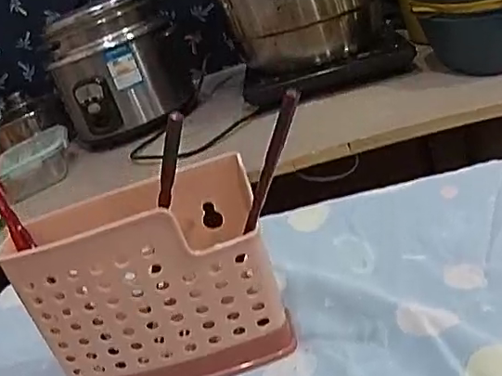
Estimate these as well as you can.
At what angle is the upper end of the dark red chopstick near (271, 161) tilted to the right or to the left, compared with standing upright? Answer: To the right by 29°.
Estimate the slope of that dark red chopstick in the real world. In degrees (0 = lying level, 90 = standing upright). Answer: 55°.
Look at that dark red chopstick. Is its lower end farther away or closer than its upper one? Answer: Farther away.
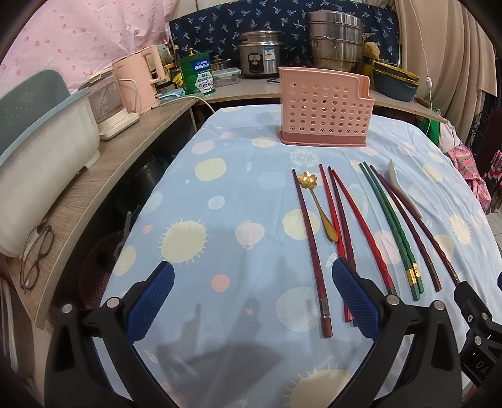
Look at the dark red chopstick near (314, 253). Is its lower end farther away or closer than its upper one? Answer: Closer.
